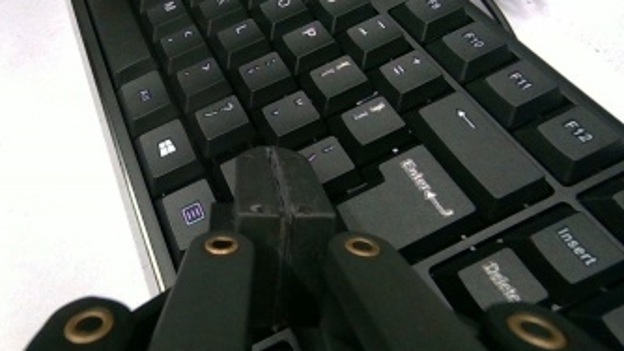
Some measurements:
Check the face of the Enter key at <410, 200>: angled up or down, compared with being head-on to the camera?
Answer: Up.
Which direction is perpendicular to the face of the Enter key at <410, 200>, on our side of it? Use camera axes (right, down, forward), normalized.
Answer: (-0.02, -0.43, -0.90)
